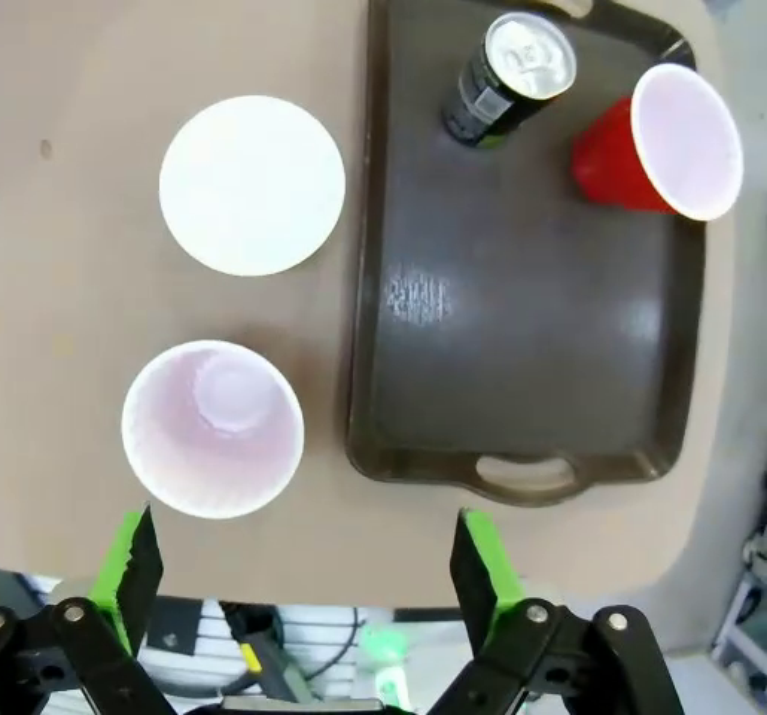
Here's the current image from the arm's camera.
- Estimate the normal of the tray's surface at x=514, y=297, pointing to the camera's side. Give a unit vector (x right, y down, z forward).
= [0.16, 0.16, -0.97]
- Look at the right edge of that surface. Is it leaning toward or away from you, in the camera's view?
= away from me
